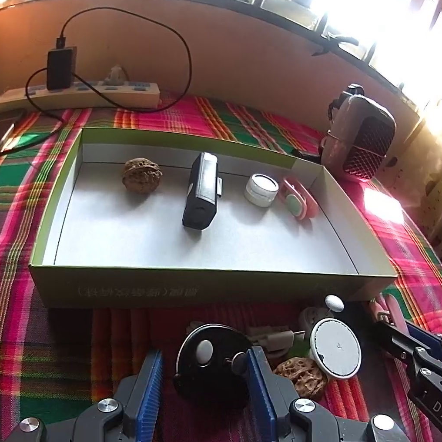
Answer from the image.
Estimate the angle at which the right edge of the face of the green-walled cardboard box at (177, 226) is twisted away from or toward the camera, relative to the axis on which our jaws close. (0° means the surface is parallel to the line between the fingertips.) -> away from the camera by 14 deg
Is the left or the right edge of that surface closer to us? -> the left edge
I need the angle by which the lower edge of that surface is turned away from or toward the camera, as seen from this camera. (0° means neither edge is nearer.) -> toward the camera by 46 deg
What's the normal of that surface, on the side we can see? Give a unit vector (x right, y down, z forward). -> [0.31, -0.71, -0.63]
